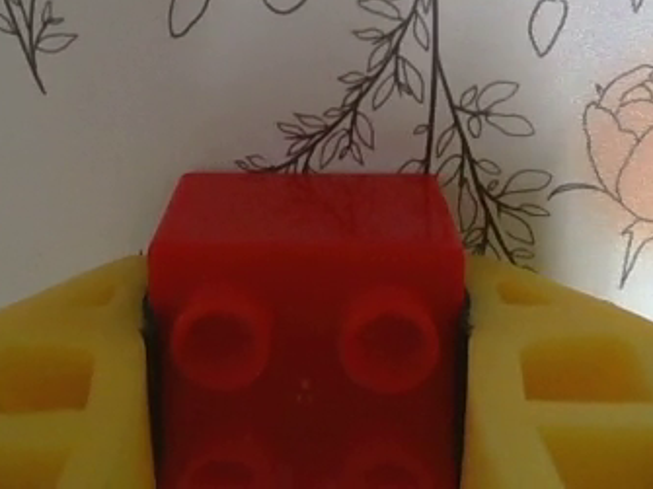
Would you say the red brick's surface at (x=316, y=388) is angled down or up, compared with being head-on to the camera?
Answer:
down
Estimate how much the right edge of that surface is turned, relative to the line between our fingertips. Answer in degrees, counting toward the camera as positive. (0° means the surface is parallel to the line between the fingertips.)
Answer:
3
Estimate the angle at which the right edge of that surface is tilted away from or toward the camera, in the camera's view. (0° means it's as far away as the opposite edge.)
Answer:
toward the camera by 2°
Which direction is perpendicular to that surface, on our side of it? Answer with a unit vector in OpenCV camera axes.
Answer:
[-0.01, 0.36, -0.93]
